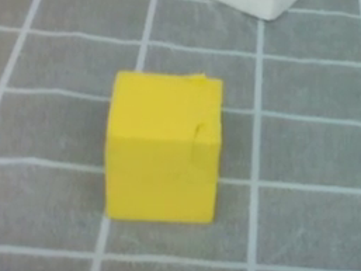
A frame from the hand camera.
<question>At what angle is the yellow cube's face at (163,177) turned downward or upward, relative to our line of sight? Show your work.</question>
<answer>Normal (right, down, forward): (-0.04, 0.63, -0.78)
Result: Downward by 42 degrees</answer>
